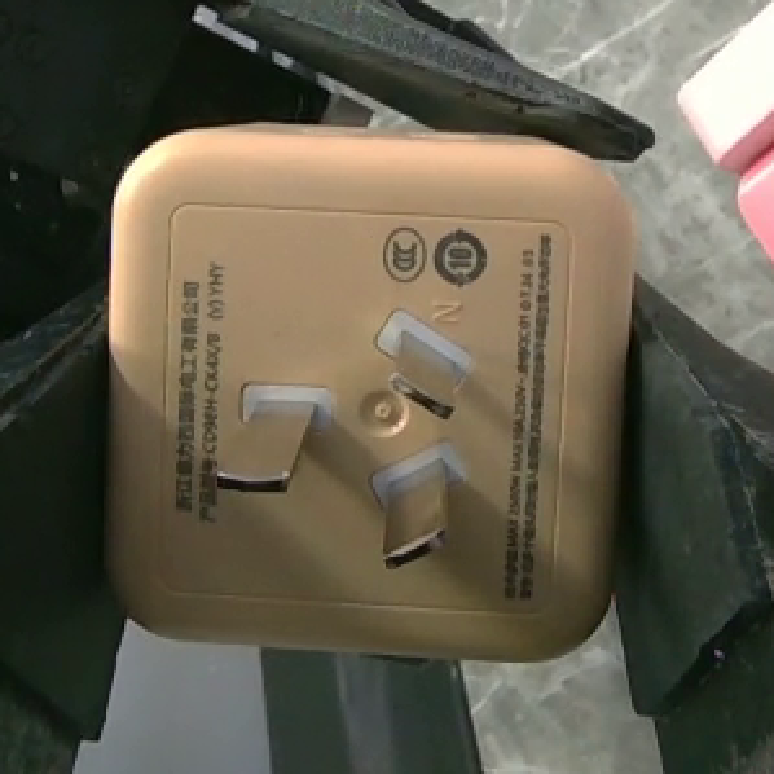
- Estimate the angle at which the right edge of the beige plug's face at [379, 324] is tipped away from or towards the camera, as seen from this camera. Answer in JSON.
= {"direction": "towards", "degrees": 4}
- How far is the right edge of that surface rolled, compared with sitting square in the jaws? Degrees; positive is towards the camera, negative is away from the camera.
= 1
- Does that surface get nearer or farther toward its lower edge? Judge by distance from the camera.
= Farther
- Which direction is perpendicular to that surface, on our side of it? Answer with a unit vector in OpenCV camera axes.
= x=-0.05, y=0.22, z=-0.97
